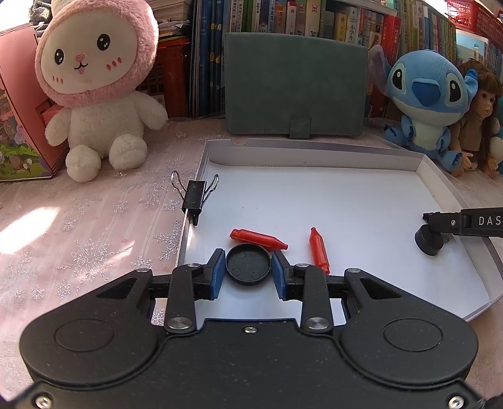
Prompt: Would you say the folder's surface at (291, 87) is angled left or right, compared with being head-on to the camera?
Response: right

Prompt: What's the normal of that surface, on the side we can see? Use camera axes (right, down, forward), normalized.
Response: [0.08, 0.50, -0.86]

